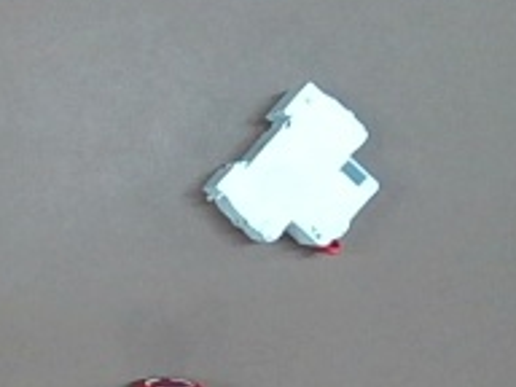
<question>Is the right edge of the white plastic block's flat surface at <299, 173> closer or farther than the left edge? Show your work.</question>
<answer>Normal (right, down, forward): (0.23, -0.01, -0.97)
Result: Farther.</answer>
